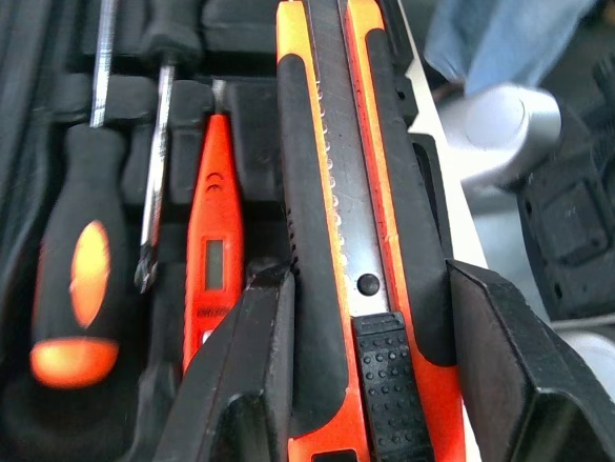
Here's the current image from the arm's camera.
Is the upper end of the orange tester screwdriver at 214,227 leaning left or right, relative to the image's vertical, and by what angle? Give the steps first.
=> Ends: upper 222,81; lower 207,369
Result: Right by 3°
